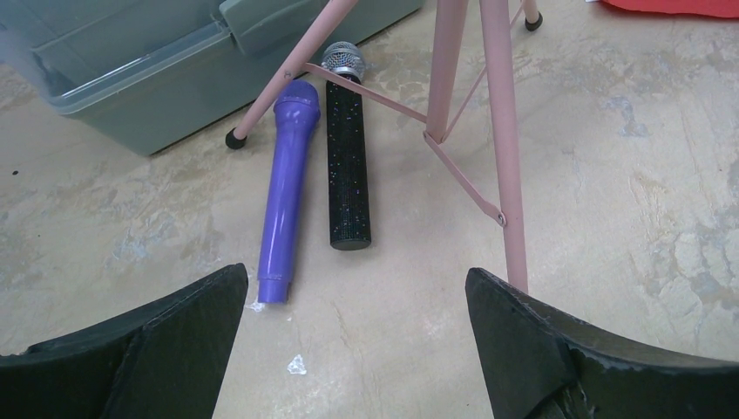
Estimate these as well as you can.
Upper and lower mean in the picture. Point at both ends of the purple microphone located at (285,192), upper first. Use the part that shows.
(299,80) and (272,303)
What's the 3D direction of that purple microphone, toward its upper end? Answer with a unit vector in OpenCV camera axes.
[0.05, -0.95, 0.30]
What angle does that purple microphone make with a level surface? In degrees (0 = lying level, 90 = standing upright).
4 degrees
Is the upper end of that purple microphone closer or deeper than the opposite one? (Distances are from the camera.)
deeper
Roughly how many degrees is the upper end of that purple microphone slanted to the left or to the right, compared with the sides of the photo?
7 degrees right
